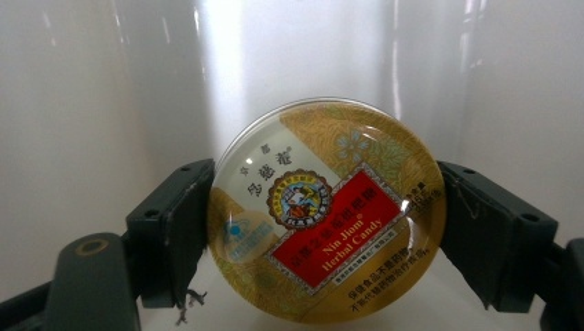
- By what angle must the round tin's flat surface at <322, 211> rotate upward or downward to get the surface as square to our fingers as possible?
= Turn it down by 5 degrees.
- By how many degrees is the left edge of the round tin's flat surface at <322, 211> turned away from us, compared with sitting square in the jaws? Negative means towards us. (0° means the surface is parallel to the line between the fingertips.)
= -1
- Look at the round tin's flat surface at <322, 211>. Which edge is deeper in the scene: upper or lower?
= Lower.
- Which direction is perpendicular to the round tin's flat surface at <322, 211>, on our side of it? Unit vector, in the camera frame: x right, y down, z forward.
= (0.03, 0.23, -0.97)
